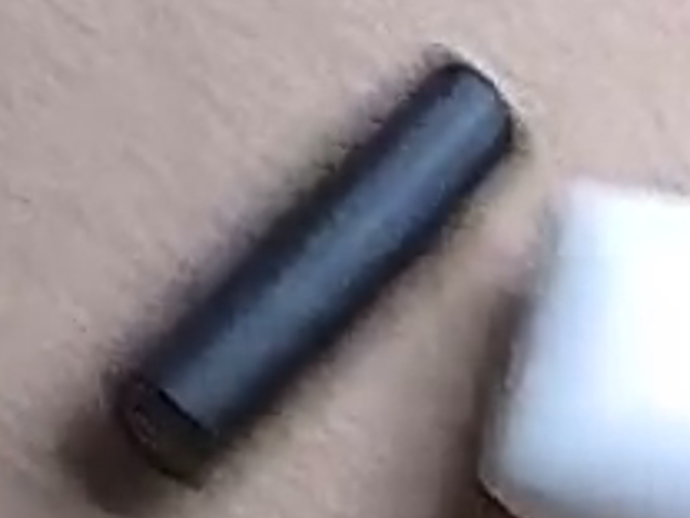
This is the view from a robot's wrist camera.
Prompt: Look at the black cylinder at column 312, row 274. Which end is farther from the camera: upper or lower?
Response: upper

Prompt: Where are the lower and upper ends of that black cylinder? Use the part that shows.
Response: column 122, row 462 and column 493, row 78

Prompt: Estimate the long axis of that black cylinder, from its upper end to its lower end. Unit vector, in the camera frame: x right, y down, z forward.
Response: x=-0.63, y=0.64, z=-0.44

